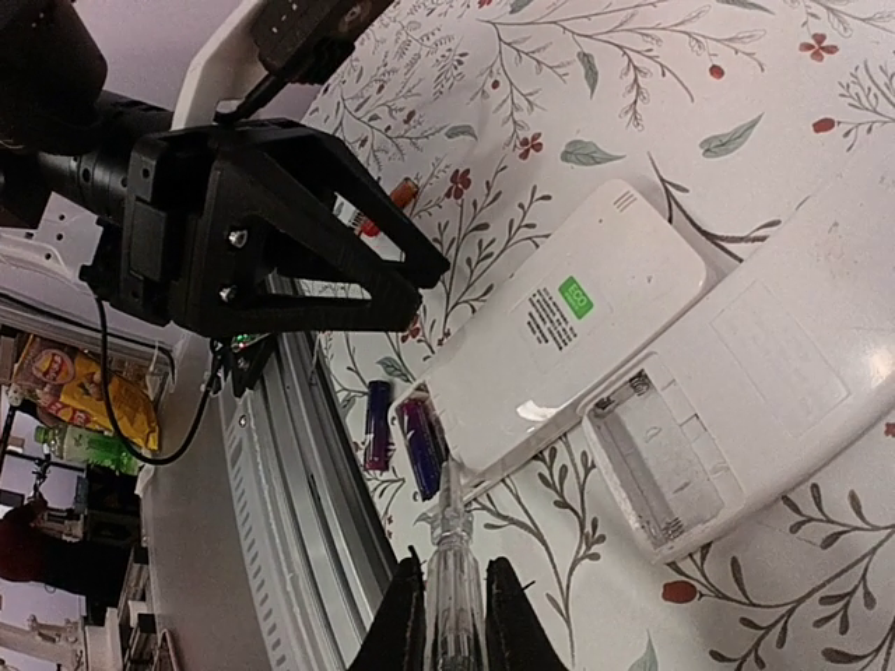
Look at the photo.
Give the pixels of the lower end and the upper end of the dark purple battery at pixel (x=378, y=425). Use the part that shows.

(x=377, y=470) and (x=379, y=380)

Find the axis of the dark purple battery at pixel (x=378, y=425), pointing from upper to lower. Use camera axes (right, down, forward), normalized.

[0.01, 0.94, -0.35]

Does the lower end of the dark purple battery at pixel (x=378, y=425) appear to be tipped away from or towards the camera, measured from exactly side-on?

towards

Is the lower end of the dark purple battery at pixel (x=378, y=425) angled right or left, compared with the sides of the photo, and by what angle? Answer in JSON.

{"direction": "left", "degrees": 1}

